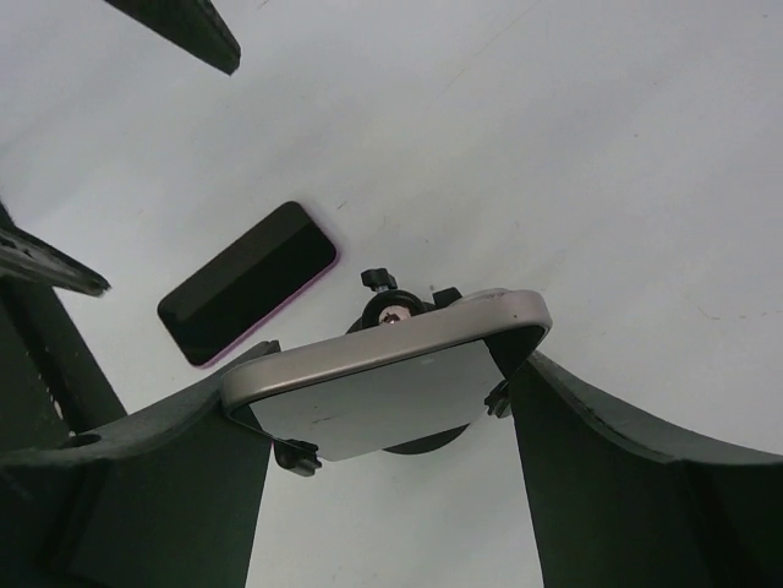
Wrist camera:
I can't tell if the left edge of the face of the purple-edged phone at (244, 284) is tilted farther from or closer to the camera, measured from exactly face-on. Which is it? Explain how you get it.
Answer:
Normal (right, down, forward): x=-0.09, y=-0.26, z=-0.96
Result: farther from the camera
